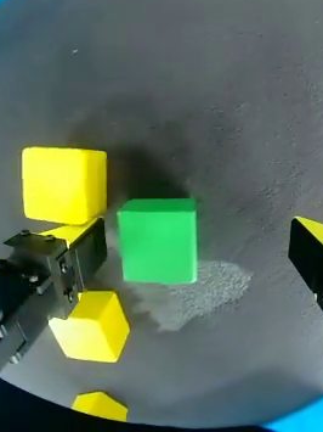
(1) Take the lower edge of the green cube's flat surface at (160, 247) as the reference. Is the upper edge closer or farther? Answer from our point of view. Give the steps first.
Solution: Normal (right, down, forward): [-0.12, 0.27, -0.96]
Result: closer
